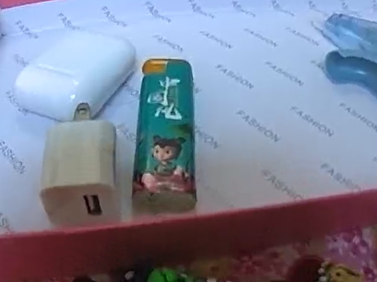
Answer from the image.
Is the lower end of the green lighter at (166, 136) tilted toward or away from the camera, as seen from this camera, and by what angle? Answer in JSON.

{"direction": "toward", "degrees": 44}

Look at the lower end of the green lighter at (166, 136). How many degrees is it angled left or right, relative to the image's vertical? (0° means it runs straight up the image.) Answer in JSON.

{"direction": "left", "degrees": 2}

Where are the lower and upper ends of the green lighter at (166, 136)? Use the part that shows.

(163, 215) and (169, 57)

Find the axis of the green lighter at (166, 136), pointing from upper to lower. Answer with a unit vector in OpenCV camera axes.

x=0.01, y=0.74, z=-0.67

